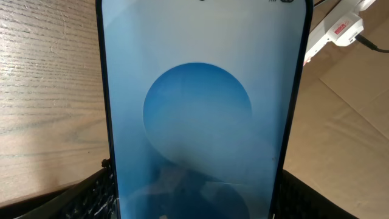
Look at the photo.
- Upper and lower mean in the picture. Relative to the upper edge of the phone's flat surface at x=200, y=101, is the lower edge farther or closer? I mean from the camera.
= Farther.
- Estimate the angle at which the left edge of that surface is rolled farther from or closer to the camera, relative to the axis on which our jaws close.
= Farther by 3 degrees.
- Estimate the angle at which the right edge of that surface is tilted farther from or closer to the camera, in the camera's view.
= Closer by 2 degrees.
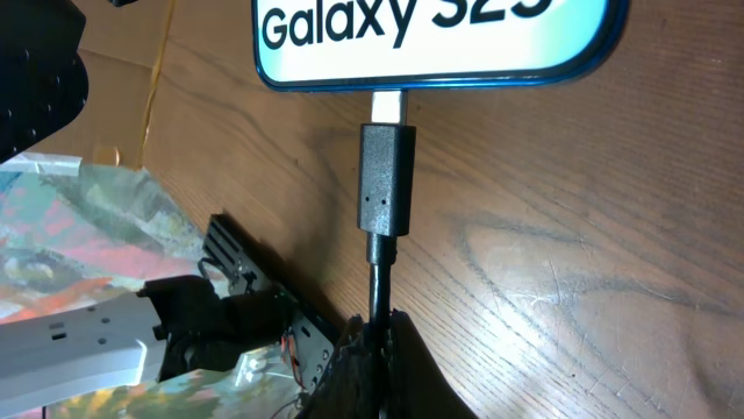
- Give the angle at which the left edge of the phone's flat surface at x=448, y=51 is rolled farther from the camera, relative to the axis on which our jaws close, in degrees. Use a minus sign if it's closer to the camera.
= 28
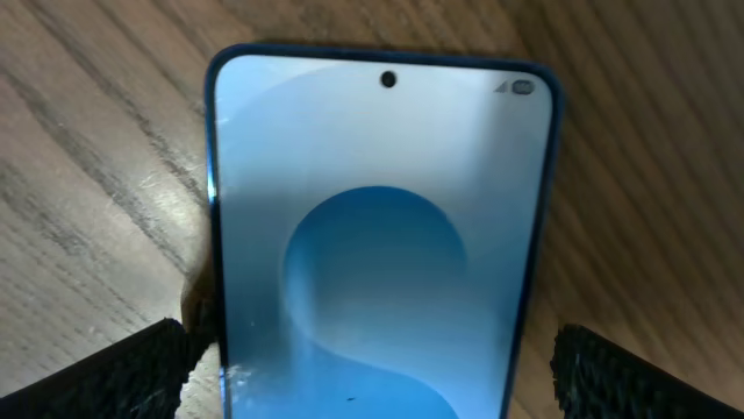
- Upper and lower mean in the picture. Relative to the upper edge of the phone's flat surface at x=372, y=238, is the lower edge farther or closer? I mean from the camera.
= Farther.
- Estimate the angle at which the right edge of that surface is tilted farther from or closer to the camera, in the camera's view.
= Farther by 3 degrees.
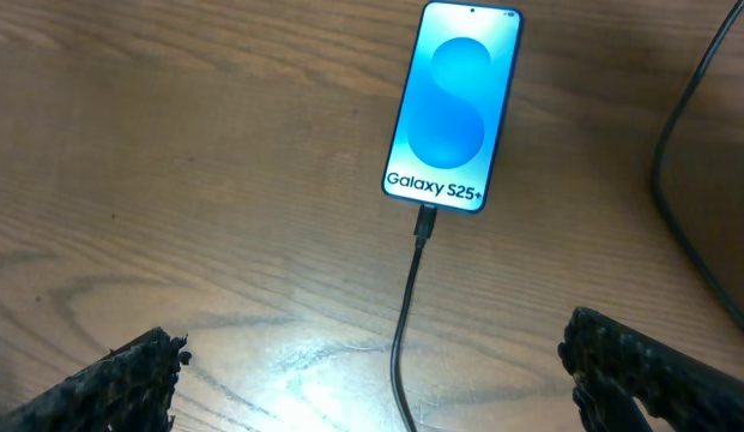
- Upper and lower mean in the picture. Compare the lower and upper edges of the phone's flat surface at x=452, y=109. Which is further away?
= Upper.
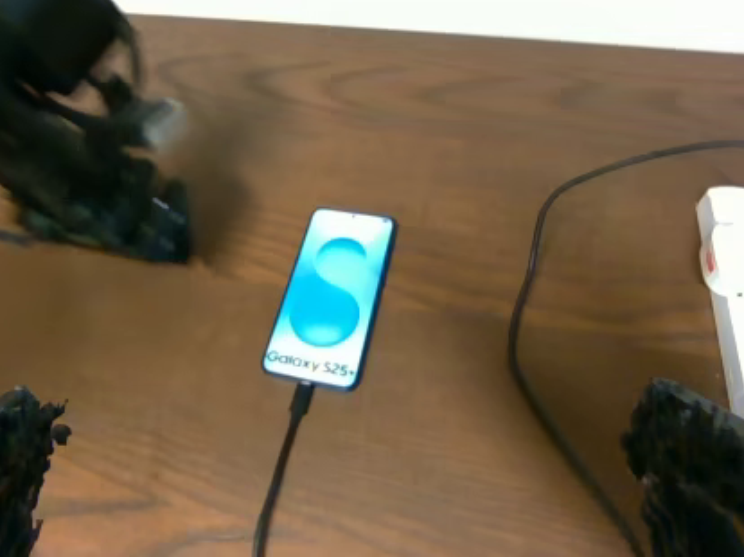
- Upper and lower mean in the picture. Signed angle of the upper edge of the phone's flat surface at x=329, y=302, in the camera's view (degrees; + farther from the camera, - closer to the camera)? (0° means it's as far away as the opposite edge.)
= 28
